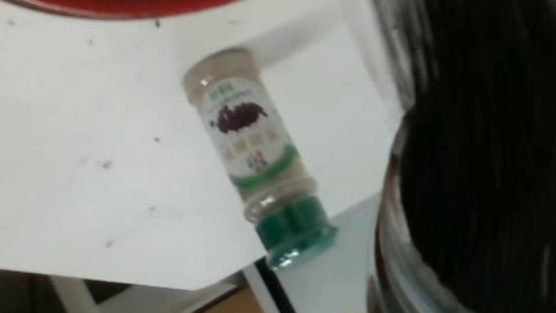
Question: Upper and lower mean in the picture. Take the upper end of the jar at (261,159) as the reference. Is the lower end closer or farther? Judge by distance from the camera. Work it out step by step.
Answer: Ends: lower (307,258); upper (211,55)
Axis, upper to lower (right, down, forward): [0.41, 0.87, -0.29]
Result: Closer.

